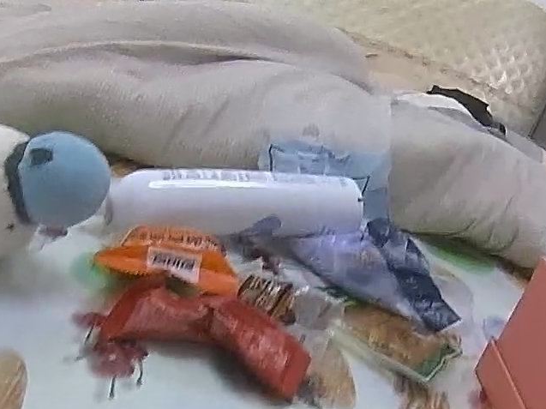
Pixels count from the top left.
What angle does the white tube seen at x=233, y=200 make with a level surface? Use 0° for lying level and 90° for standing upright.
8°
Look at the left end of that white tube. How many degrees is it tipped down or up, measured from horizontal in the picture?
3° up
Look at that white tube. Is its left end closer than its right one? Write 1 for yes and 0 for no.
1
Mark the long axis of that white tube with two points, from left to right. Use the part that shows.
x=104, y=199 and x=362, y=211
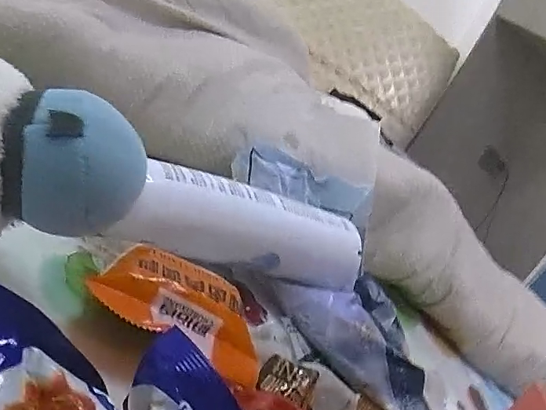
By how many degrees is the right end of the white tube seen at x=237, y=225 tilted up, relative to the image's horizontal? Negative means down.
-15
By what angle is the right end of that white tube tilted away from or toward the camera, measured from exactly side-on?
36° away
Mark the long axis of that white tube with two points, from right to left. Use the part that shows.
x=360, y=264 and x=109, y=195
